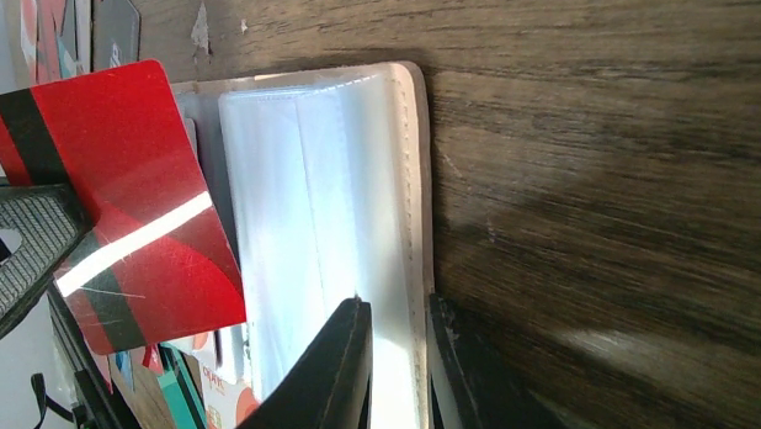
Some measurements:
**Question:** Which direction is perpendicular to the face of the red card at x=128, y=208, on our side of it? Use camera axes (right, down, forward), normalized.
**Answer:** (-0.01, 0.40, -0.92)

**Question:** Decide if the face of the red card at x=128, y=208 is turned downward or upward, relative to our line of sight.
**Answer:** down

